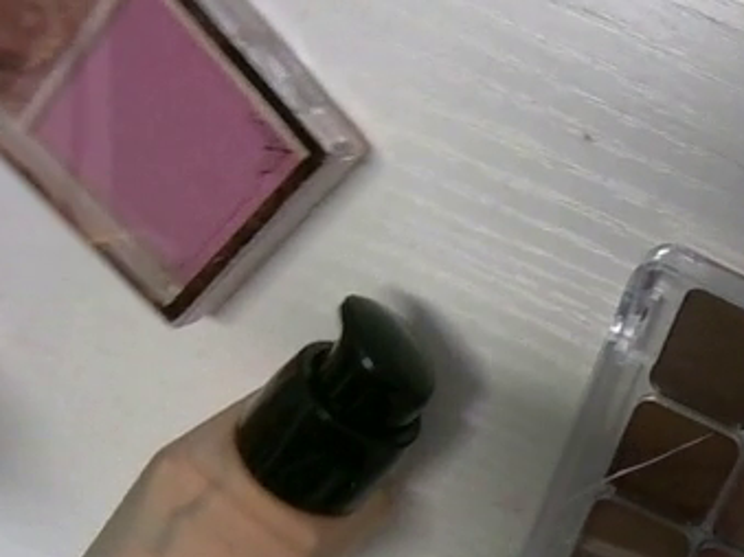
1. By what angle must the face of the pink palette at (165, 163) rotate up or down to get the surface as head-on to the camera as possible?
turn it up by 5 deg
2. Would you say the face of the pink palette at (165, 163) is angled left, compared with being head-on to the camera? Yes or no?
yes
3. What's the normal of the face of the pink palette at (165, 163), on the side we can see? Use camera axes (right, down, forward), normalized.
[-0.54, 0.14, -0.83]
